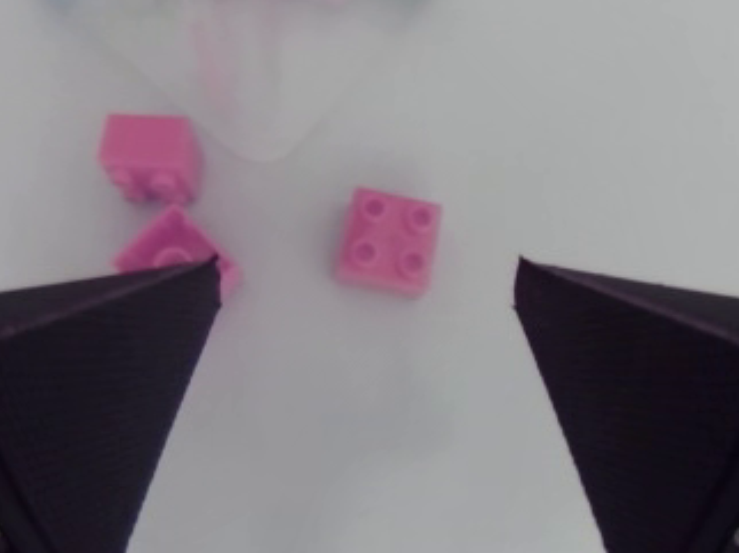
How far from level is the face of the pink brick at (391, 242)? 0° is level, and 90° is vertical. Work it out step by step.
Normal (right, down, forward): x=0.06, y=-0.18, z=-0.98
Up: x=0.11, y=-0.20, z=-0.97
Result: 3°.
